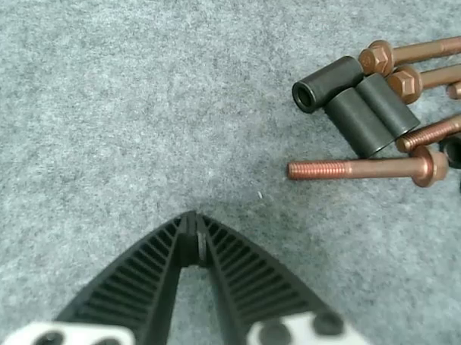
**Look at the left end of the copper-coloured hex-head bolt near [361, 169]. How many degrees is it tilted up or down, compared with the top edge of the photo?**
down by 2°

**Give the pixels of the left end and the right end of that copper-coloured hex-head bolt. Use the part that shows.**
[287, 171] and [447, 166]

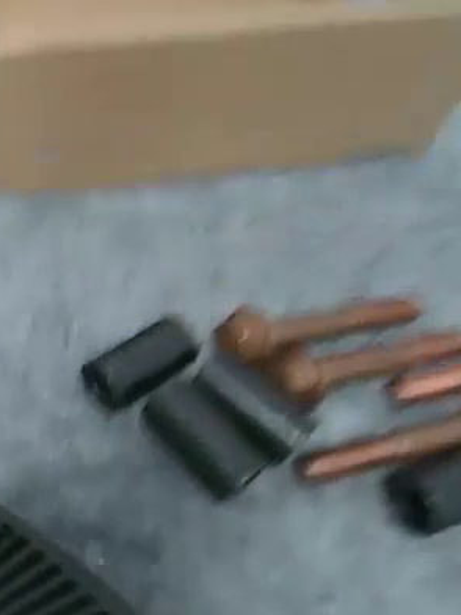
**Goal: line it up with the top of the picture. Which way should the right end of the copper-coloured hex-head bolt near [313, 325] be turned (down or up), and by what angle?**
turn it down by 10°

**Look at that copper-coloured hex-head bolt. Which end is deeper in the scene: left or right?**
the right end

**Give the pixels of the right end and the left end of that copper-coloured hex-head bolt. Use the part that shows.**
[420, 306] and [216, 343]

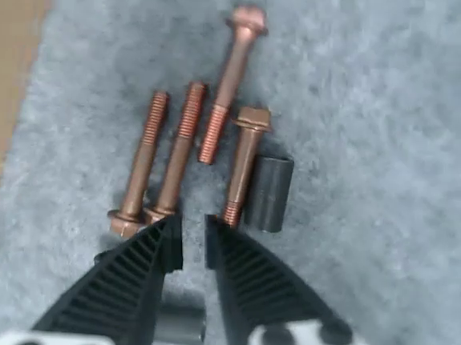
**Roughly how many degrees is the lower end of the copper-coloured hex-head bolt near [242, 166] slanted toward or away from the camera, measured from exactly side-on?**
away from the camera by 12°

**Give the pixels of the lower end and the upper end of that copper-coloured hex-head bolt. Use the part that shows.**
[228, 225] and [257, 107]

